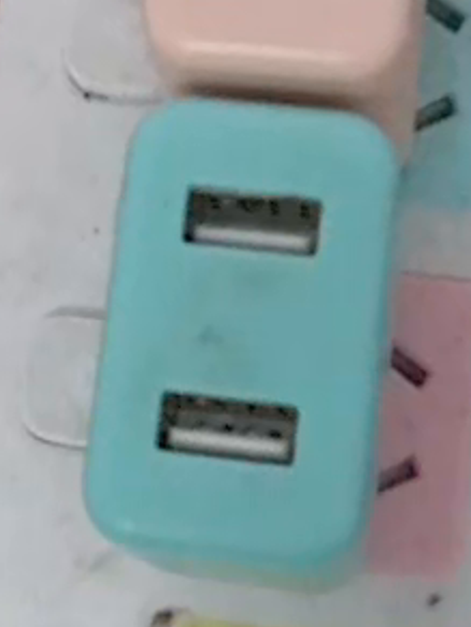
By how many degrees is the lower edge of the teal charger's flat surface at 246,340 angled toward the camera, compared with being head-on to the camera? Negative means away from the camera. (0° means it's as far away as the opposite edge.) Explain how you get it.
Normal (right, down, forward): (-0.10, -0.19, -0.98)
Result: 10
